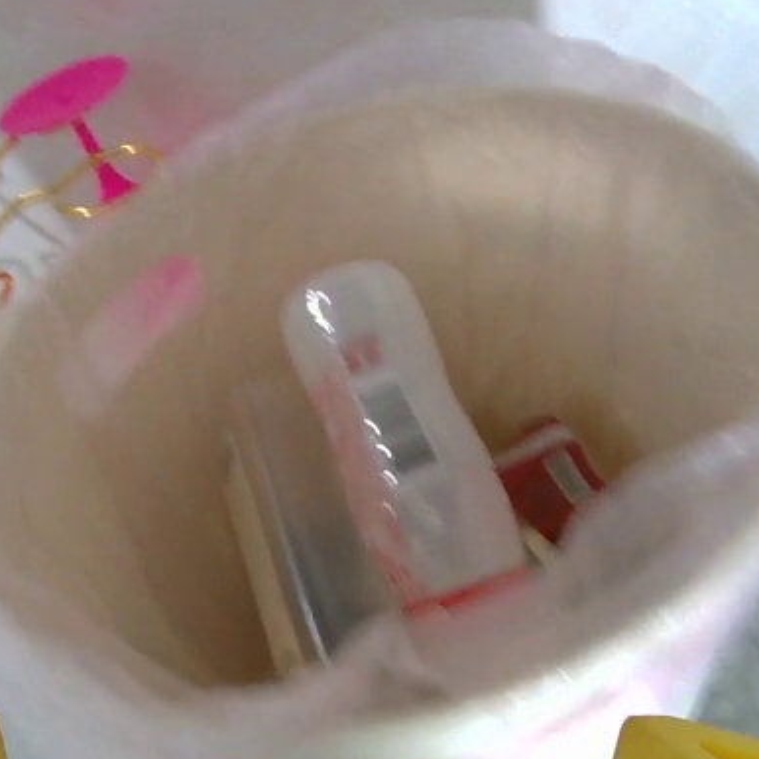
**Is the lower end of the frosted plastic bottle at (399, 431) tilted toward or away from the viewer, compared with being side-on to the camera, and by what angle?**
18° toward

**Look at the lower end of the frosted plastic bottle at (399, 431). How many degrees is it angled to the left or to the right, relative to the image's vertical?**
22° right

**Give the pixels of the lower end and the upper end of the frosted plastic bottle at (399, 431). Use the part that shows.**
(467, 596) and (331, 268)

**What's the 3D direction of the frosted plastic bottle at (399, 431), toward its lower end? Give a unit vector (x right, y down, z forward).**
x=0.36, y=0.86, z=-0.36

